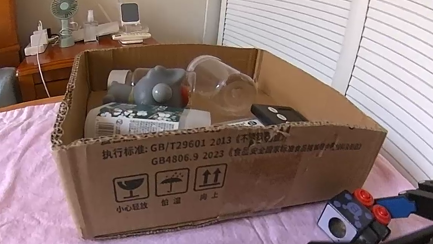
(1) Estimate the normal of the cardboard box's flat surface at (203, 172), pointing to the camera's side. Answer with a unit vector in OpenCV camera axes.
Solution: [0.36, 0.46, -0.81]
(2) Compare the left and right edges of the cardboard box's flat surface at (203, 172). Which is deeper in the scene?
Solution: The right edge
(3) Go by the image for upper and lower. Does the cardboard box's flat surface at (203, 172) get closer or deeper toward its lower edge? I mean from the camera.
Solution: Deeper
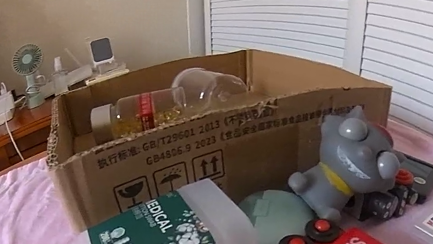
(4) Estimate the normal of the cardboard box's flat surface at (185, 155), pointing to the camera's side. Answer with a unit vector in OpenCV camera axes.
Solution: [0.43, 0.27, -0.86]
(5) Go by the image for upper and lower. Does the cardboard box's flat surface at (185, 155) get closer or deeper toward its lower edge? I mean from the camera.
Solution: Deeper
